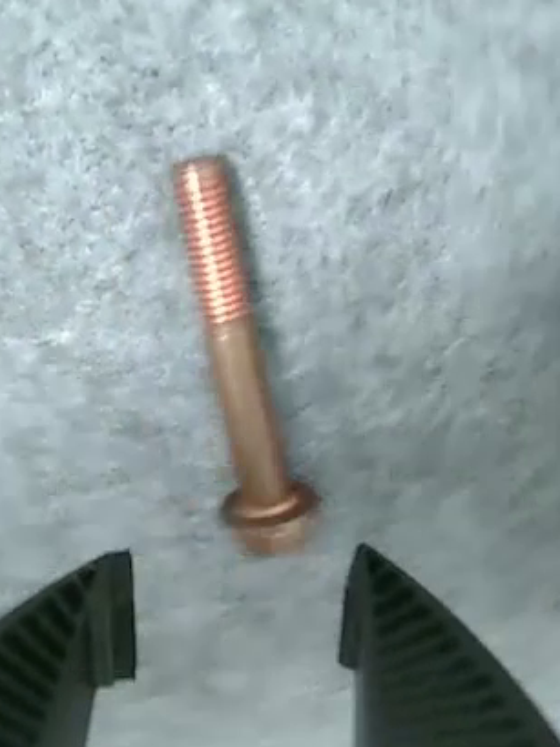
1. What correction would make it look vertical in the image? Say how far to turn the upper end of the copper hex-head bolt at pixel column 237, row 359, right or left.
Turn it 11° right
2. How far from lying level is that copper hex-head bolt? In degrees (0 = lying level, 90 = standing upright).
7°
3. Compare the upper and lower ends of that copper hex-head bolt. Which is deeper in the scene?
The lower end
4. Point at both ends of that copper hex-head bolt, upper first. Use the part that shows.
column 198, row 157 and column 274, row 553
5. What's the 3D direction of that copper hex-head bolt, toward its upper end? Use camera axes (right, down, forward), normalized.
[-0.17, -0.95, -0.25]
